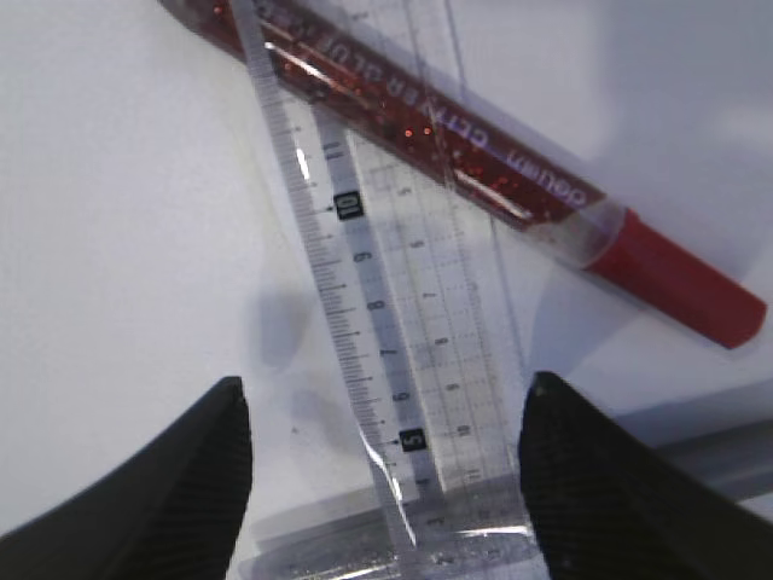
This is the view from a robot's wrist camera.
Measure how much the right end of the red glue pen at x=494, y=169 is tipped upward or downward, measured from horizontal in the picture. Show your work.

Ends: right x=756, y=333; left x=248, y=14
Result: 32° down

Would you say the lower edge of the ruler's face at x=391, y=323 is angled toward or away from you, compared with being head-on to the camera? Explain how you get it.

Normal (right, down, forward): (0.02, 0.32, -0.95)
Result: away

